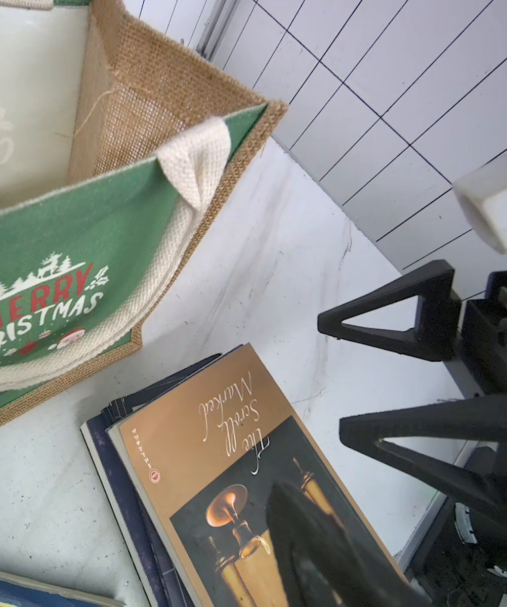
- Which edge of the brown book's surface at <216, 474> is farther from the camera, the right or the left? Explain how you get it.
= Normal (right, down, forward): [0.61, -0.44, -0.67]
Result: the right edge
